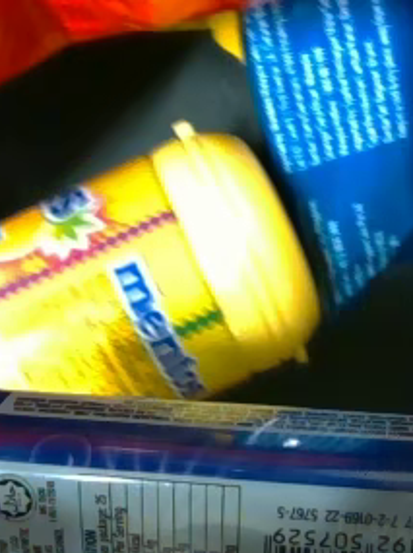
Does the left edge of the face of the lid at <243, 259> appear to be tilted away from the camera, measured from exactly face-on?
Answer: No
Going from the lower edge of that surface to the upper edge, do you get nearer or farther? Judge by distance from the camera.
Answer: Nearer
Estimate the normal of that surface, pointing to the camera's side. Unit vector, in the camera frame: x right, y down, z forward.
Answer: [0.30, 0.16, -0.94]
